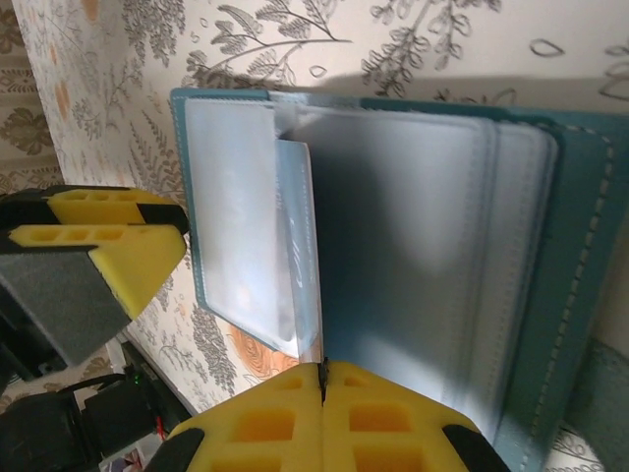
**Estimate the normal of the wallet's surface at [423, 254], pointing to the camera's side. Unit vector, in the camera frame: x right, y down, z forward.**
x=-0.71, y=0.27, z=-0.65

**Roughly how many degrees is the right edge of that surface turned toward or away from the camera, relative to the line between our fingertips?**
45° toward.

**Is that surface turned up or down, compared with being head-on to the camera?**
Down.

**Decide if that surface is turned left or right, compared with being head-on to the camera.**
Left.

